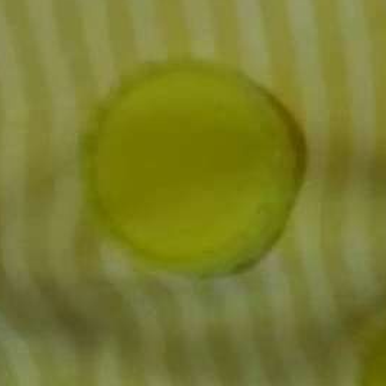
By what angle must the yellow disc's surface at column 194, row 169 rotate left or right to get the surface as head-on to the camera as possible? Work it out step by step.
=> Normal (right, down, forward): (-0.44, -0.21, -0.87)
Result: turn it 27 degrees right
